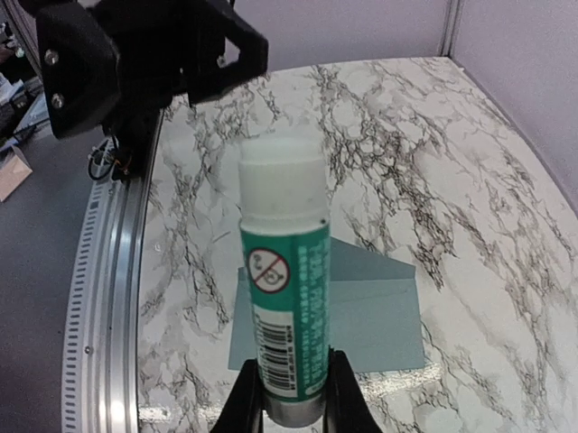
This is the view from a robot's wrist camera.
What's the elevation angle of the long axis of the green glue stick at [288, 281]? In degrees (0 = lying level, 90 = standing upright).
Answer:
51°
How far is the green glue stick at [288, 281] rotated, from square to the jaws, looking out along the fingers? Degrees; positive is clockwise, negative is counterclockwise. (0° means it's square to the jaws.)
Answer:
-2
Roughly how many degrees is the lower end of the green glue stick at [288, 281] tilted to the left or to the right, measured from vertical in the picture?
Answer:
3° to the right
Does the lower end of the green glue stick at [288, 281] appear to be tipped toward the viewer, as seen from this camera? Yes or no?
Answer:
no
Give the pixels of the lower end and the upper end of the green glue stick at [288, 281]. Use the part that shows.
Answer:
[295, 427] and [280, 135]
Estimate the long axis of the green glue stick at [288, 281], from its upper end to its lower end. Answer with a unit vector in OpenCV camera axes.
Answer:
[0.05, 0.96, 0.29]
